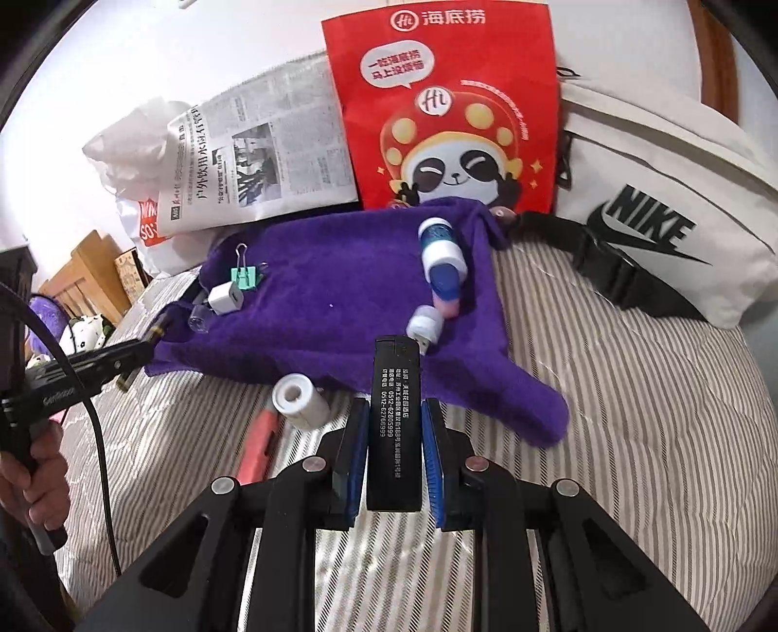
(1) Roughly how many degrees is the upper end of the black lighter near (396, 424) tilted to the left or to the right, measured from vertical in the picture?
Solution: 2 deg to the right
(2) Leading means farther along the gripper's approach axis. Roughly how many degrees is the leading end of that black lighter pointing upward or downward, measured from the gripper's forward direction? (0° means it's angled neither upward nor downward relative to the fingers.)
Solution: 38 deg upward
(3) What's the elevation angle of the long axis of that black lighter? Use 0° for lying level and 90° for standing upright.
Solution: 5 deg
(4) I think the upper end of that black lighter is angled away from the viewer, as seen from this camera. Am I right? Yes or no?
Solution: yes
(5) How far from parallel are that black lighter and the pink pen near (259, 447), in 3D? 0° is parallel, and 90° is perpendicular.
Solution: 6 deg
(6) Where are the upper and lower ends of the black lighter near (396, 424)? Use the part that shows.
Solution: (399, 335) and (393, 512)
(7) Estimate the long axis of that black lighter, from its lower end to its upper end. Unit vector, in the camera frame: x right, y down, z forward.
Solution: [0.05, -0.76, 0.64]
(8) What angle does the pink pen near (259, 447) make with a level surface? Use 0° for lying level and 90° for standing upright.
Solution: 0 deg
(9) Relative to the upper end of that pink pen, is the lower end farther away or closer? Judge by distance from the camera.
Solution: closer
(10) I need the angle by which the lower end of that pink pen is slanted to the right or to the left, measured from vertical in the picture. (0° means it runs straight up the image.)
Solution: 16 deg to the left
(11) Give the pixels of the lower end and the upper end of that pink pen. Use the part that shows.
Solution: (248, 486) and (271, 408)
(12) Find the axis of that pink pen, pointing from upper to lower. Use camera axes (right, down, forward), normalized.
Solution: [-0.11, 0.71, -0.70]
